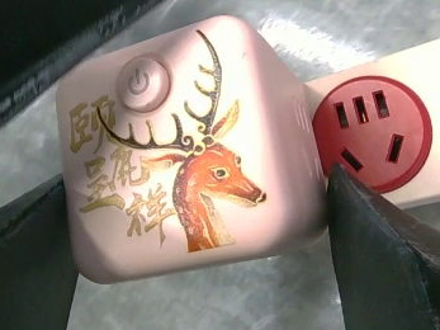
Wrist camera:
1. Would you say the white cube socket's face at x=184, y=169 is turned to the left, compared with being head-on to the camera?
Yes.
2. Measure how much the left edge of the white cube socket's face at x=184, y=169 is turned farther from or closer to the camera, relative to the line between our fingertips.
16° farther from the camera.
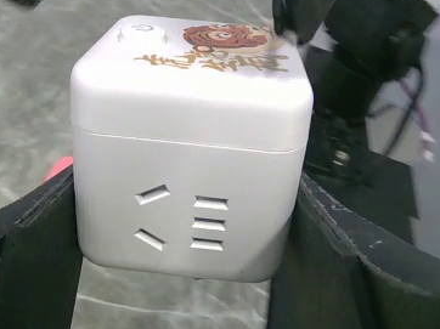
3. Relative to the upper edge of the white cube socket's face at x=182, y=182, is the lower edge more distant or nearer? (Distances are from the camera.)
More distant.
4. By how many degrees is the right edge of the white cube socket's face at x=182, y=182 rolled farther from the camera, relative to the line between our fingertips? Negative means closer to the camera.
-4
